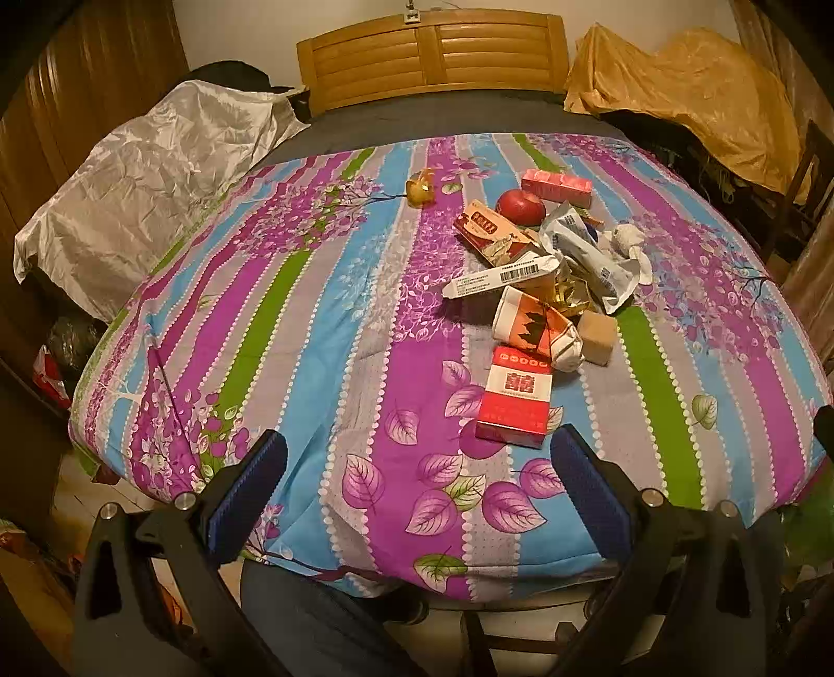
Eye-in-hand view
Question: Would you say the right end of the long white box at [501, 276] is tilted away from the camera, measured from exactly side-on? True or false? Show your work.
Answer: Ends: right [561, 261]; left [441, 293]
Axis, left to right (right, down, forward): x=0.85, y=-0.19, z=-0.49
Result: False.

